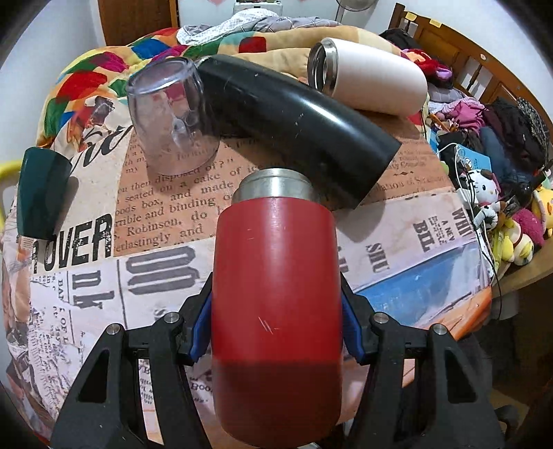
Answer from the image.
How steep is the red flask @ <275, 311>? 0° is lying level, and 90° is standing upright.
1 degree.
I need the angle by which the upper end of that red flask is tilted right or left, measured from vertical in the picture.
4 degrees left.
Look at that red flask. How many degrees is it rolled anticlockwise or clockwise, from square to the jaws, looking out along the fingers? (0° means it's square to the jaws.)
5 degrees anticlockwise.
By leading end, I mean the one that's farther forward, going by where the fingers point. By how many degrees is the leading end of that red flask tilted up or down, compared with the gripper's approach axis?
51 degrees up.
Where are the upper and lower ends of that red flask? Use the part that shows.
<267, 169> and <285, 448>
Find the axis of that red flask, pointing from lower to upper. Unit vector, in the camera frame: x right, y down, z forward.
[-0.06, -0.92, 0.39]
